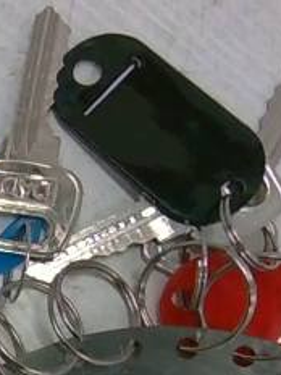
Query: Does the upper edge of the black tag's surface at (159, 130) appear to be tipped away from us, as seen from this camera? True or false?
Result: True.
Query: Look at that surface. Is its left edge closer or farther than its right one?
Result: Closer.
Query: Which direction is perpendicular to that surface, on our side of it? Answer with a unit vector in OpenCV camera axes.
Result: [0.32, -0.17, -0.93]
